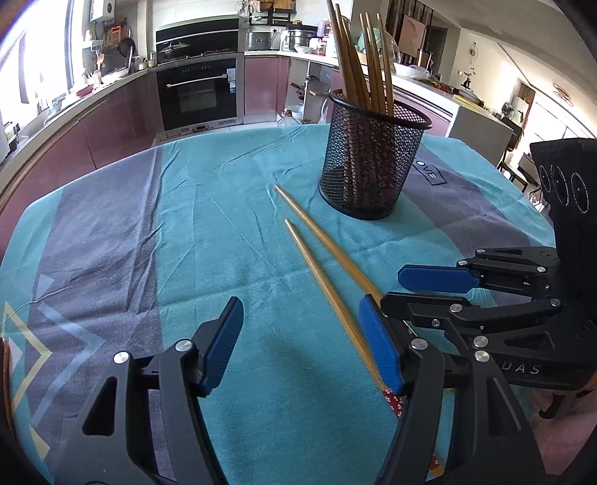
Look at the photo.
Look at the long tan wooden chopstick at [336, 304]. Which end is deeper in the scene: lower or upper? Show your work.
Ends: upper [286, 218]; lower [386, 389]
Axis, lower to upper (right, down, forward): [-0.41, -0.71, 0.57]
Result: The upper end.

